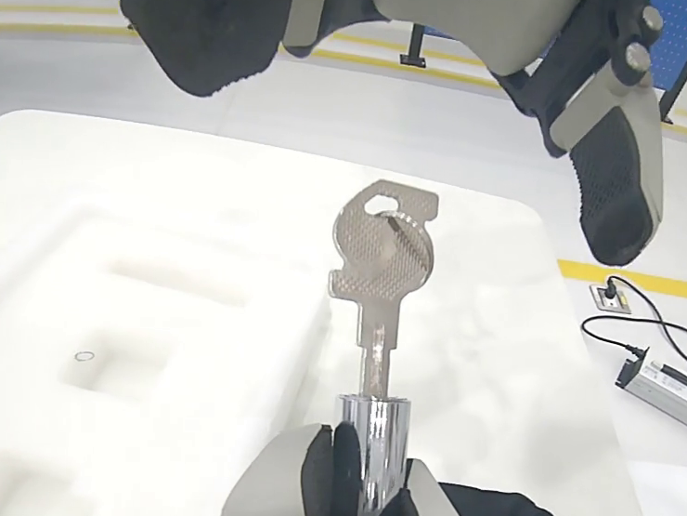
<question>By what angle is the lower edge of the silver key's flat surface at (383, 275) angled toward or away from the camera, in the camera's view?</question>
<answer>14° toward.</answer>
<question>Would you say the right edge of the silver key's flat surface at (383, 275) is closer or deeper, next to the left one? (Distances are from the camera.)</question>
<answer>Deeper.</answer>
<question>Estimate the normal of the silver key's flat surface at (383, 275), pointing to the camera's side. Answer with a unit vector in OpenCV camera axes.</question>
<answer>[0.12, -0.28, -0.95]</answer>
